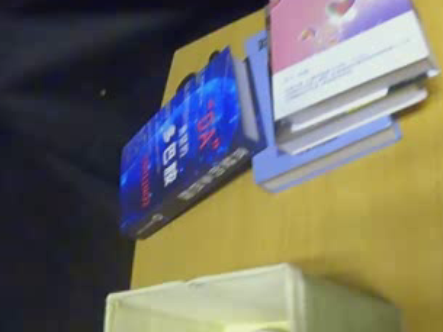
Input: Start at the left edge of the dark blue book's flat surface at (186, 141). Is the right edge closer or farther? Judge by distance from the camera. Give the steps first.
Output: Normal (right, down, forward): (-0.77, -0.30, -0.56)
Result: Closer
